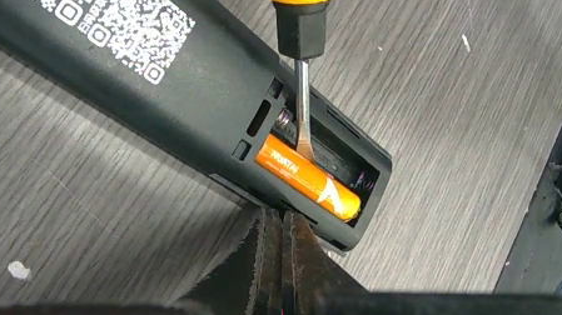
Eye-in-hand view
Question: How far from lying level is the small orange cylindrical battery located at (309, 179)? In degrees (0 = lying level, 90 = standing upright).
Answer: 1 deg

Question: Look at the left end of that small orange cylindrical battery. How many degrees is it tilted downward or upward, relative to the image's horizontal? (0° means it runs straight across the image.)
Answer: 35 deg up

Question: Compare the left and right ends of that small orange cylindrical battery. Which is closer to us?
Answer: Left

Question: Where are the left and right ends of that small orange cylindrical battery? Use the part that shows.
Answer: (261, 146) and (357, 213)

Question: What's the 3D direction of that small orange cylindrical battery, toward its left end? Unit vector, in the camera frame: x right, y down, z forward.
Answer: x=-0.70, y=-0.49, z=-0.52

